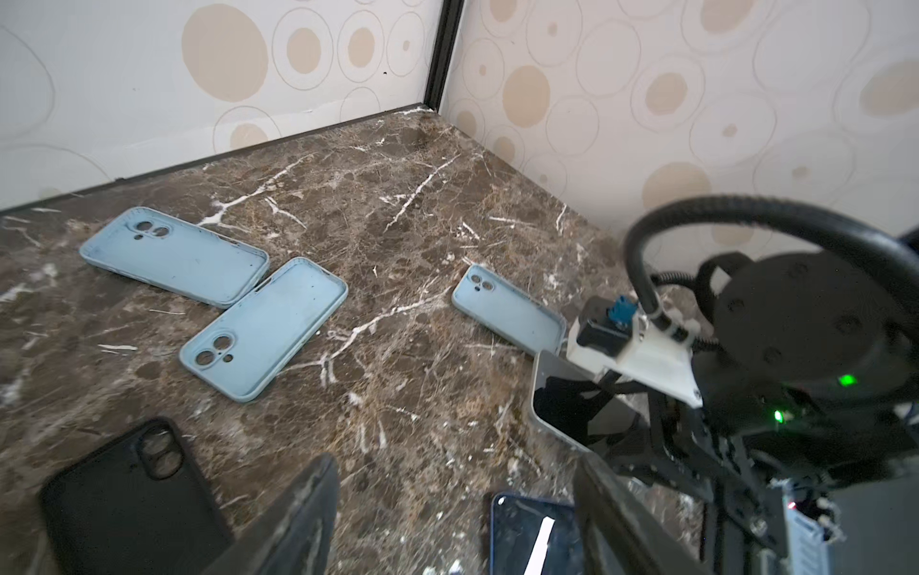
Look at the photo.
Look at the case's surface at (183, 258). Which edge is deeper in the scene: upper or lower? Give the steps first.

Normal (right, down, forward): x=0.30, y=-0.61, z=-0.74
Result: the upper edge

